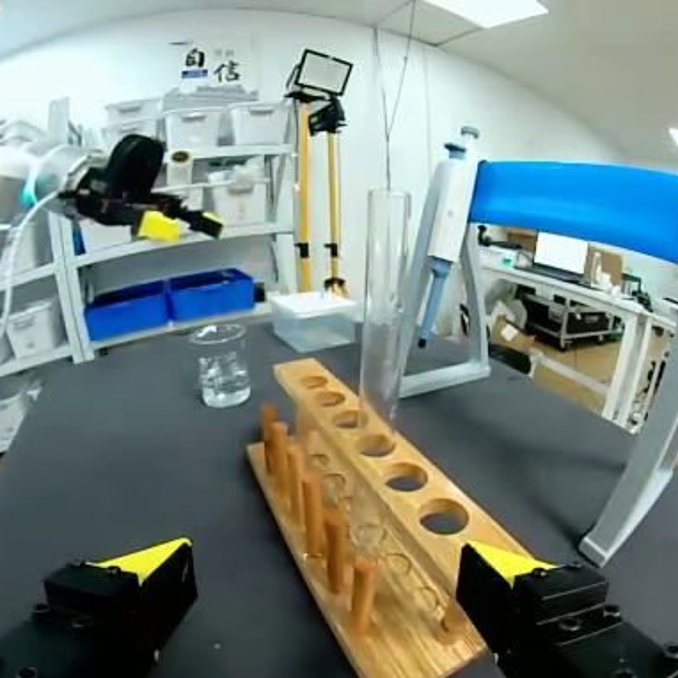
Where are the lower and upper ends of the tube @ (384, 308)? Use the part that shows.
(377, 427) and (388, 190)
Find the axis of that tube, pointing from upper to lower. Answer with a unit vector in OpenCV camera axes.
[-0.02, 0.96, 0.28]
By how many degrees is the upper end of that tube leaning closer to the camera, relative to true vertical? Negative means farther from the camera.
-2
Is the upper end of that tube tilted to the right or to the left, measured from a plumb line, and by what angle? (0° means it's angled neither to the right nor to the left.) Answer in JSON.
{"direction": "right", "degrees": 2}
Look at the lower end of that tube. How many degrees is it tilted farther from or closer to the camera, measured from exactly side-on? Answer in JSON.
{"direction": "farther", "degrees": 13}
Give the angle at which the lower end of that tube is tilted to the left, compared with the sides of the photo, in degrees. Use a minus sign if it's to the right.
3
